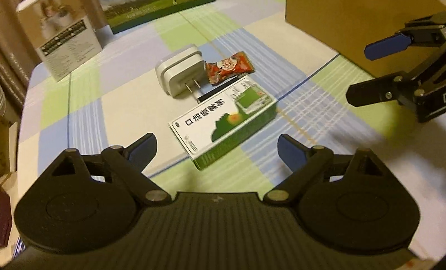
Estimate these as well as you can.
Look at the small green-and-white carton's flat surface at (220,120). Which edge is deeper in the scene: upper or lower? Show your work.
Normal (right, down, forward): x=-0.08, y=-0.48, z=-0.88
Result: Upper.
